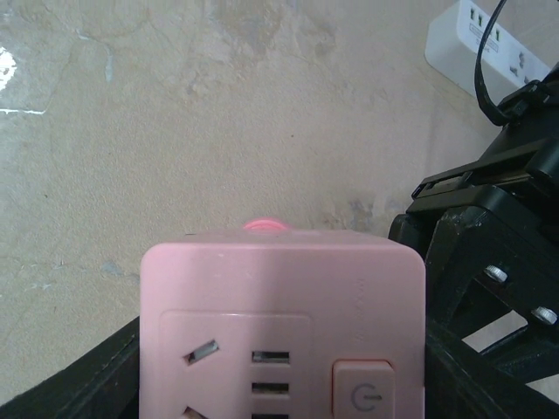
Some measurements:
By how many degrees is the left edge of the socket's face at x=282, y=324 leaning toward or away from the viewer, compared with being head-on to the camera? 1 degree toward the viewer.
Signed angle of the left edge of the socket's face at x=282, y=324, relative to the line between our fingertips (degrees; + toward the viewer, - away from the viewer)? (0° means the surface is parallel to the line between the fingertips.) 1
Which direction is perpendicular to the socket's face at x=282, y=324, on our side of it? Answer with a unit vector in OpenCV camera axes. x=0.01, y=-0.04, z=-1.00
